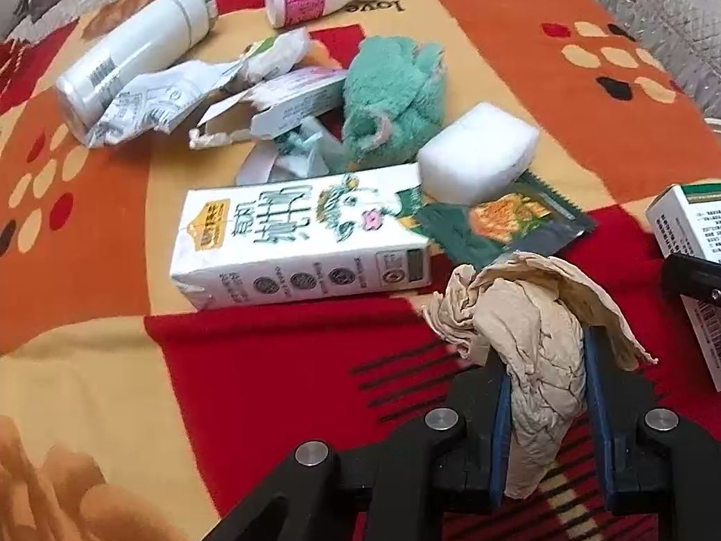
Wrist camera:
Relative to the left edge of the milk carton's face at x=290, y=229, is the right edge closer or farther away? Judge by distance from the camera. Closer
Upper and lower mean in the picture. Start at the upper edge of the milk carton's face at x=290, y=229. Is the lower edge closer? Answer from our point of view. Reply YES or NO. YES
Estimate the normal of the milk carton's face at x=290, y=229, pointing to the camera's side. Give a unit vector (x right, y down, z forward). (-0.13, -0.49, -0.86)
